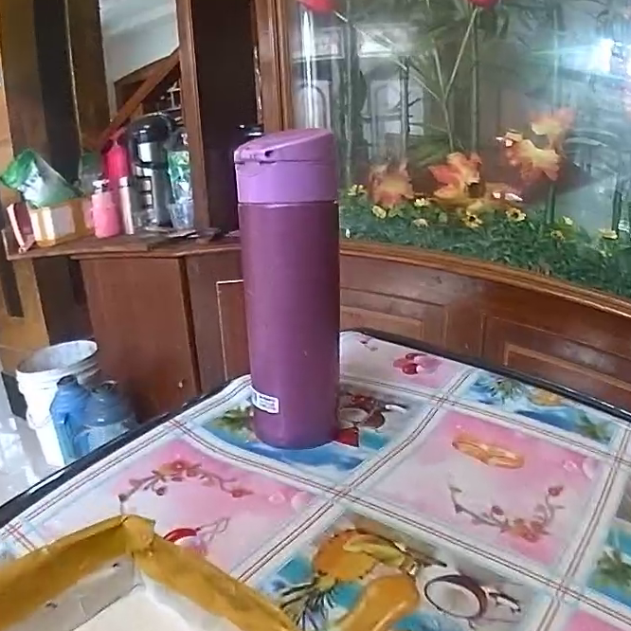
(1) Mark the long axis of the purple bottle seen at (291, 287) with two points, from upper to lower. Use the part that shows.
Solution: (284, 130) and (295, 447)
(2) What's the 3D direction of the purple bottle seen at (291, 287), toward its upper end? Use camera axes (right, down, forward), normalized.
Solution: [-0.01, -0.97, -0.26]
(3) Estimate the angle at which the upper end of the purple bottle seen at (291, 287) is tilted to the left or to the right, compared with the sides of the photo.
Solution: Left by 2°.
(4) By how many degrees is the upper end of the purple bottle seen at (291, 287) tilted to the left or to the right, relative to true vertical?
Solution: 0°.
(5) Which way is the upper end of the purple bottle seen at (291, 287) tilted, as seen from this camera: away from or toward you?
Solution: Toward.
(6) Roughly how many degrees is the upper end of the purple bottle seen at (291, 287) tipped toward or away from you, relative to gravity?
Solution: Away by 2°.
